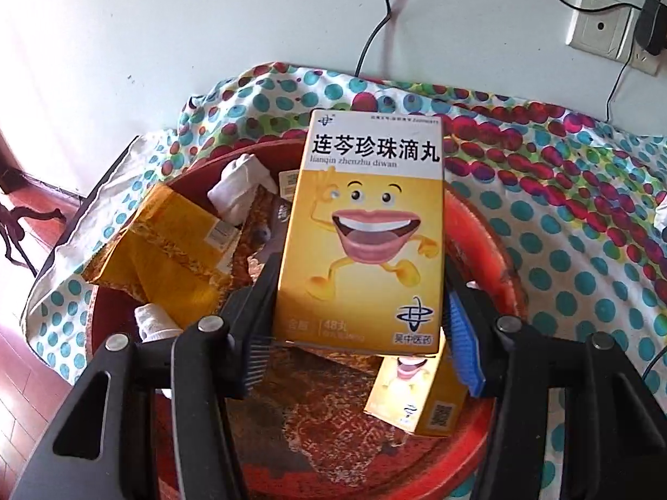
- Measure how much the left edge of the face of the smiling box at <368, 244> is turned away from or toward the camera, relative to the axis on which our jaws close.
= Away from the camera by 3 deg
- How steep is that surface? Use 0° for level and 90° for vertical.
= 18 deg
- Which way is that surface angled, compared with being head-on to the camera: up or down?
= Up
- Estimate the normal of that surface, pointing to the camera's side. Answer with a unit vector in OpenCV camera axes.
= x=-0.11, y=-0.25, z=-0.96
